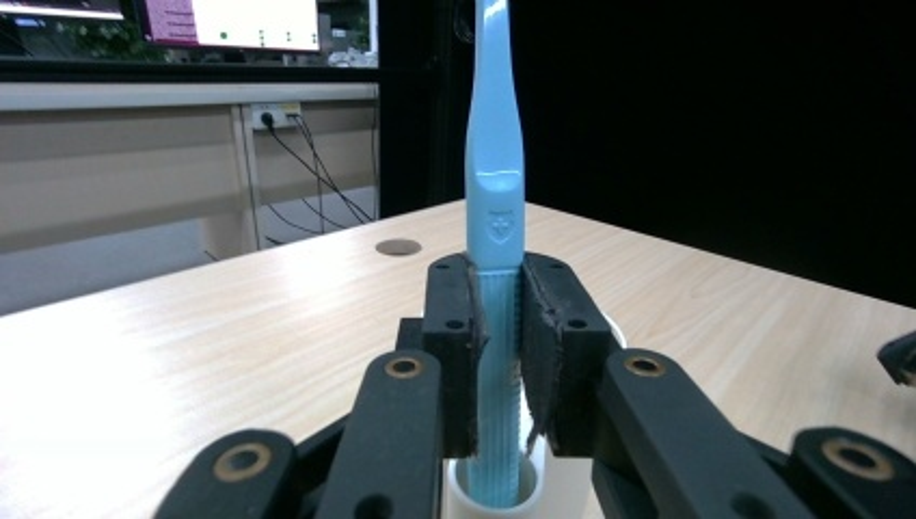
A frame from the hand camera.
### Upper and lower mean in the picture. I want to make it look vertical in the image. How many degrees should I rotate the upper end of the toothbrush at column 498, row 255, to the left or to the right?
Turn it right by 1 deg.

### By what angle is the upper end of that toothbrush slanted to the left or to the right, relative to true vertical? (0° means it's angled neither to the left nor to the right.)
Left by 7 deg.

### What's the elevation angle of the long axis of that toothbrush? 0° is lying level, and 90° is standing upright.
72 deg.

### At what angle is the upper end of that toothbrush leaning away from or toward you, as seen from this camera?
Toward by 8 deg.

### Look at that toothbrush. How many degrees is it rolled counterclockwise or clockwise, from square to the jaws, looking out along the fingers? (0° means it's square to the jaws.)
CCW by 2 deg.

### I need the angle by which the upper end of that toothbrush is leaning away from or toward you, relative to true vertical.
Away by 17 deg.

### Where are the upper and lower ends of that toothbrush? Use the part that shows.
column 493, row 0 and column 501, row 507

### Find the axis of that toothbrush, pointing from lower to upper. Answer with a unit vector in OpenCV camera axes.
(-0.03, -0.99, -0.12)

